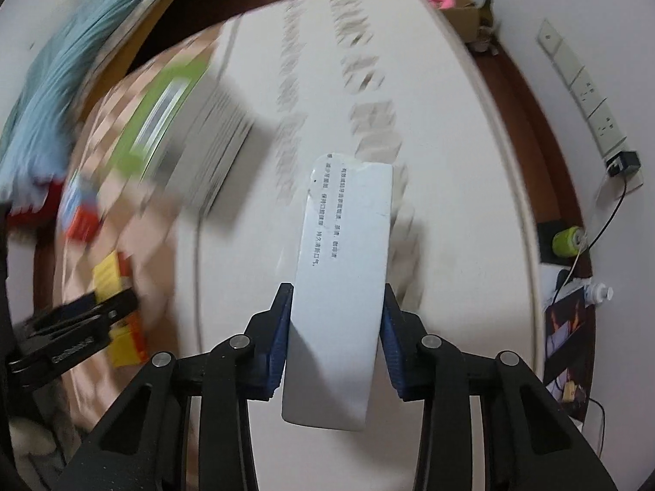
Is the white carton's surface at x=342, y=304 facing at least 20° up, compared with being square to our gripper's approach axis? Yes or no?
yes
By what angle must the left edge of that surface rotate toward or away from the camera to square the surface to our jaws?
0°
